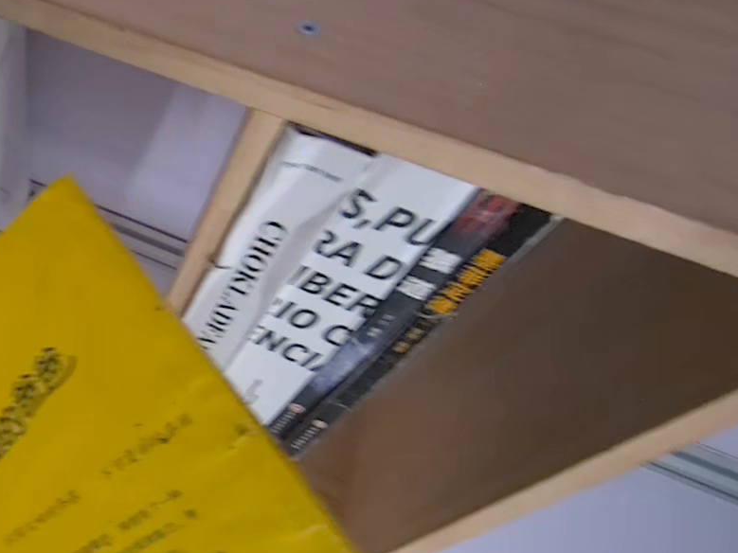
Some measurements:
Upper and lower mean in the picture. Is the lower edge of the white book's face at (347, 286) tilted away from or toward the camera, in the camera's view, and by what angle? 44 degrees away from the camera
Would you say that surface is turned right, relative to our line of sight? no
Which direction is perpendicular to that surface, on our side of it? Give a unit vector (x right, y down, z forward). [-0.14, 0.68, -0.72]
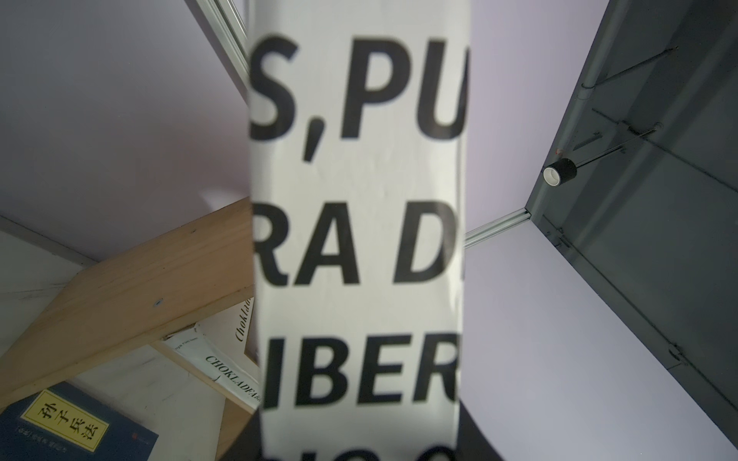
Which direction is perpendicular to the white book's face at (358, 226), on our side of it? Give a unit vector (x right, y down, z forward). [0.08, 0.12, -0.99]
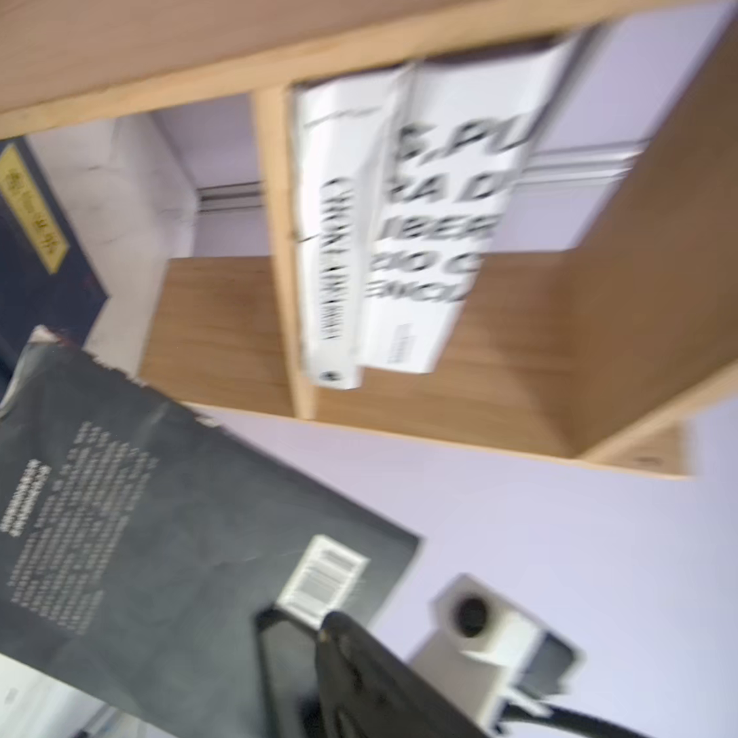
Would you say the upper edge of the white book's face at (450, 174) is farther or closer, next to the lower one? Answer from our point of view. closer
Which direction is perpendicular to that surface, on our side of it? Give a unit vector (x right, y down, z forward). [-0.12, 0.90, -0.41]
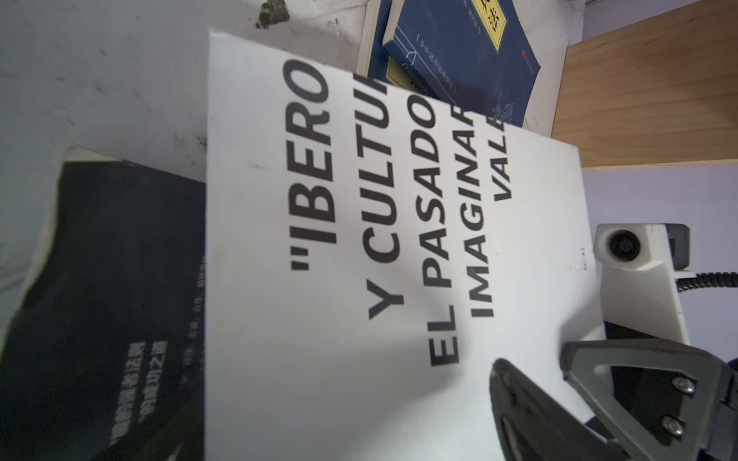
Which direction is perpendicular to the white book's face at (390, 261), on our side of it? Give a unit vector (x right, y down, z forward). [0.51, -0.12, -0.85]
